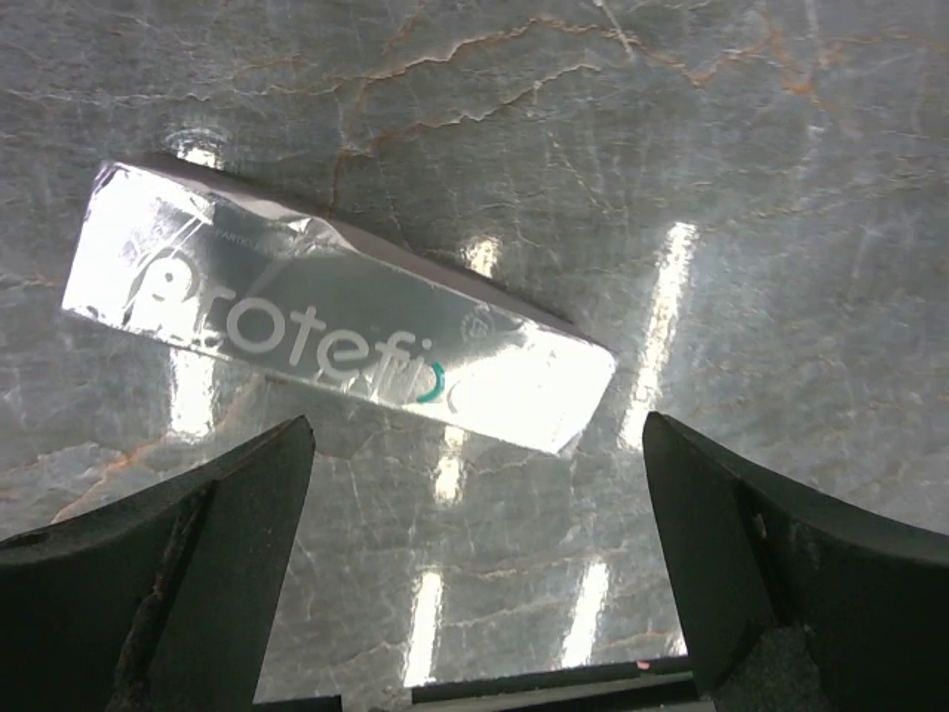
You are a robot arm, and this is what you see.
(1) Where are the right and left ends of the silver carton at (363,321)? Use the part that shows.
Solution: (599,408) and (81,217)
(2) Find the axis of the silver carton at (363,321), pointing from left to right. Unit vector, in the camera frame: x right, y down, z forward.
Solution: x=0.87, y=0.33, z=0.37
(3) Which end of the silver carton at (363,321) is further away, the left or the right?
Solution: The right end.
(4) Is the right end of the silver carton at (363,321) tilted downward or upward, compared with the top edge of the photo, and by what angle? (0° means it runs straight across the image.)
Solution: Downward by 20 degrees.
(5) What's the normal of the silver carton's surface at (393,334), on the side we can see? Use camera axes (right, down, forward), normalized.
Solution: x=0.28, y=0.27, z=-0.92
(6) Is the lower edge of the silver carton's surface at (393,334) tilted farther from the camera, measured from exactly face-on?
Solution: Yes.
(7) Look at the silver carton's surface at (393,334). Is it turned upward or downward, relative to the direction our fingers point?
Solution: Upward.
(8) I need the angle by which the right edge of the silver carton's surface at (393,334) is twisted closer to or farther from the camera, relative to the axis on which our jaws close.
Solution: Farther from the camera by 17 degrees.
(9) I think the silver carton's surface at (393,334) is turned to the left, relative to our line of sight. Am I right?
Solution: No.
